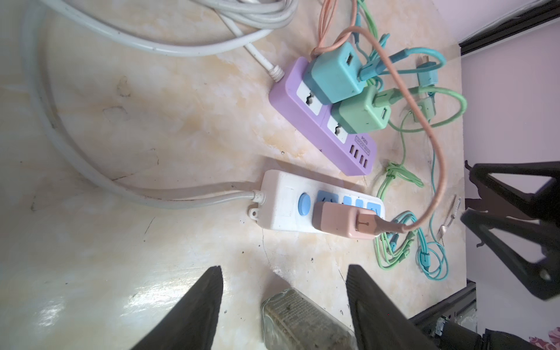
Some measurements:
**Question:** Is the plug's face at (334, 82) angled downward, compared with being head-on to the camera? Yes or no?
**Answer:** Yes

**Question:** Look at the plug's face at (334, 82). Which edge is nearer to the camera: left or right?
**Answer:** Right

